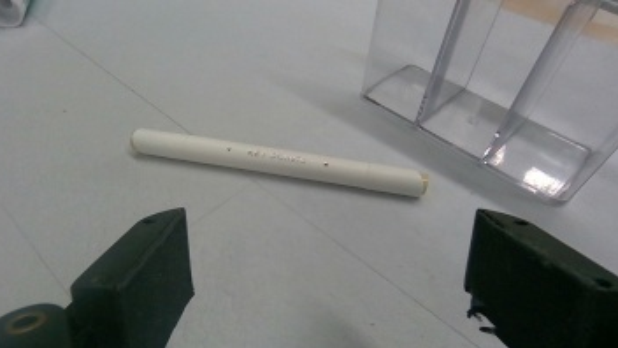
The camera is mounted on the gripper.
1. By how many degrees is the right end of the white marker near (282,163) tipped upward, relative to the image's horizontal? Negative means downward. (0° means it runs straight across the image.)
-9
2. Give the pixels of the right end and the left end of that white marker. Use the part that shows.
(427,186) and (130,139)
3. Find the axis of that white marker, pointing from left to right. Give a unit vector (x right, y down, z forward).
[0.98, 0.16, -0.07]
